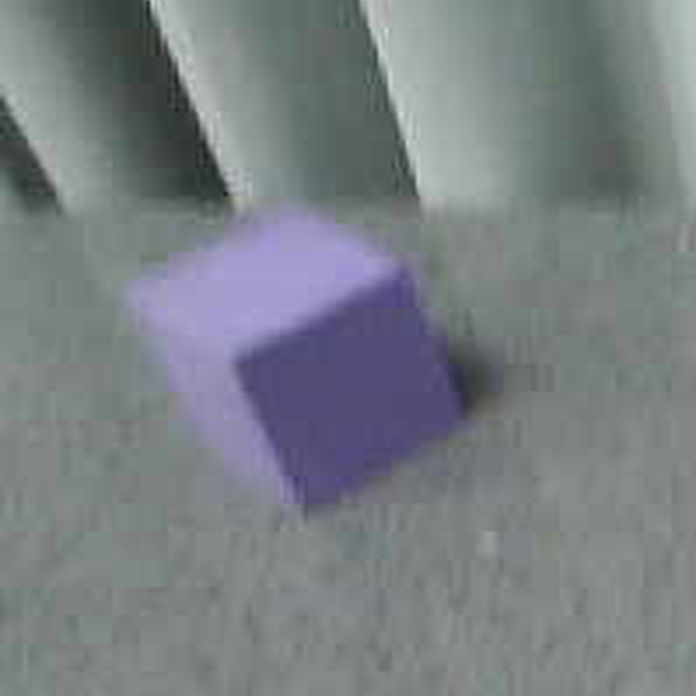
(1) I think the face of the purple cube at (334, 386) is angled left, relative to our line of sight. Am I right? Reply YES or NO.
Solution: NO
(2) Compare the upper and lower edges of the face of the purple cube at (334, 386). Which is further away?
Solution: Lower
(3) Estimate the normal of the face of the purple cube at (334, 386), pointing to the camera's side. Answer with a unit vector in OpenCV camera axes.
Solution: (0.51, 0.33, -0.80)
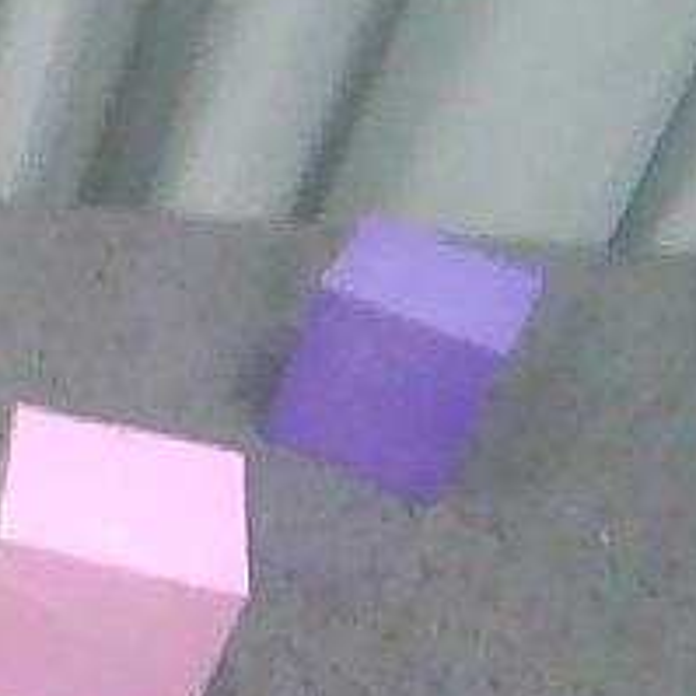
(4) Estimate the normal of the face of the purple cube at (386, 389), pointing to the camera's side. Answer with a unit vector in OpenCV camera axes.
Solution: (-0.26, 0.42, -0.87)
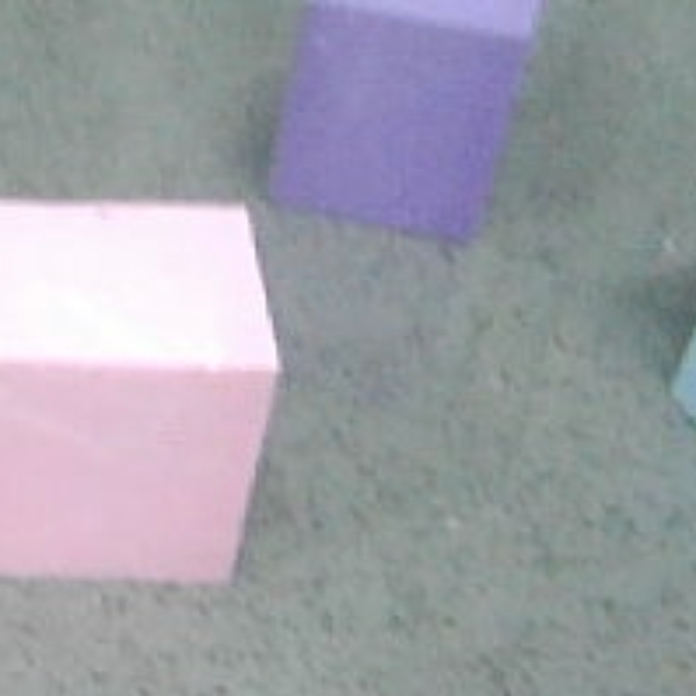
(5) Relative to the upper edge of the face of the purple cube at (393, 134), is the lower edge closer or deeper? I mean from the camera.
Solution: Deeper
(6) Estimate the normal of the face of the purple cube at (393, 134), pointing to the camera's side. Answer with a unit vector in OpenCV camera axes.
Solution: (-0.19, 0.53, -0.82)
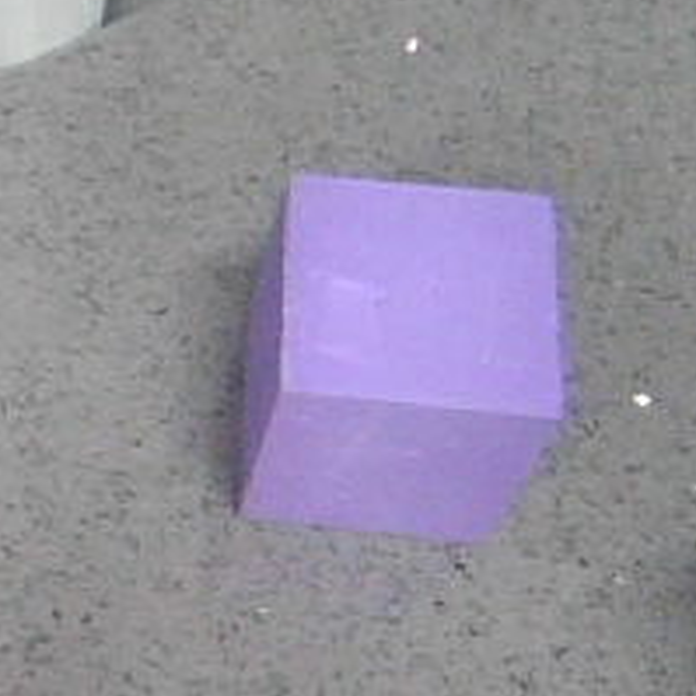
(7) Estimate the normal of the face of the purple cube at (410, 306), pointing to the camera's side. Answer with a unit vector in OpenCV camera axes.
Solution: (0.21, -0.53, -0.82)
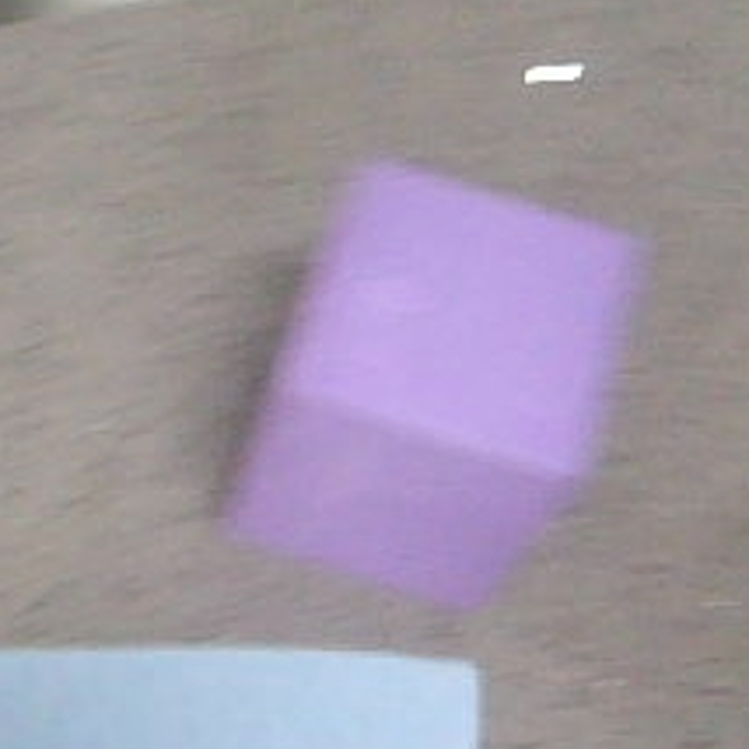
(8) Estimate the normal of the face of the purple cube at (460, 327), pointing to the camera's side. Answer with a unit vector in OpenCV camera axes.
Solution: (0.26, -0.53, -0.81)
